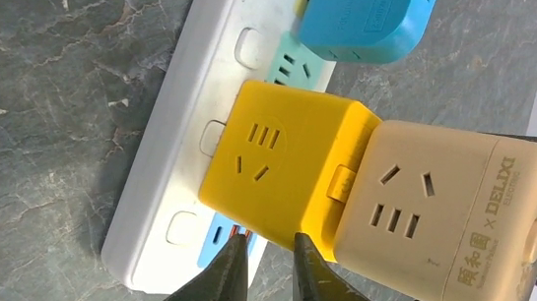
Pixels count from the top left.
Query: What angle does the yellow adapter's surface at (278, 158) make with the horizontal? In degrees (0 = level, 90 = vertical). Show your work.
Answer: Normal (right, down, forward): (-0.55, -0.29, -0.78)
Up: (0.70, 0.24, -0.68)
Result: 86°
